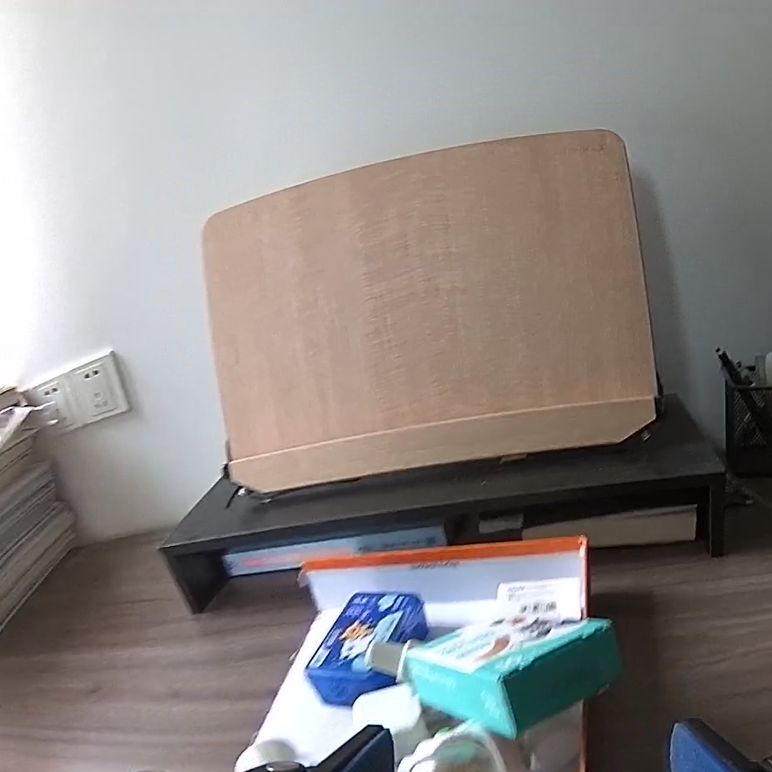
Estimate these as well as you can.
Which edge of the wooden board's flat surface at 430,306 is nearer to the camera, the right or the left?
right
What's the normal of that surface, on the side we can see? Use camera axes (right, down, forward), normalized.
x=-0.28, y=0.03, z=-0.96
